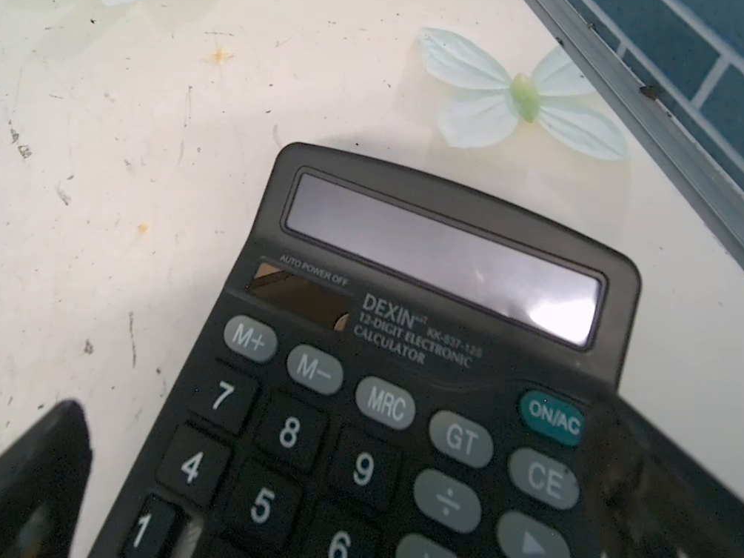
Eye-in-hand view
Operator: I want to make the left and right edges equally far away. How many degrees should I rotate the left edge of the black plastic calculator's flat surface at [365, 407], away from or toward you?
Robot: 0°.
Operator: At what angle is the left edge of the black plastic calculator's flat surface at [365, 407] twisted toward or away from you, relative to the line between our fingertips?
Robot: Away by 4°.
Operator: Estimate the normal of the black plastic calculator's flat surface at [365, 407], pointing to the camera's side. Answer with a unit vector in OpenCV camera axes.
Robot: x=0.01, y=-0.34, z=-0.94
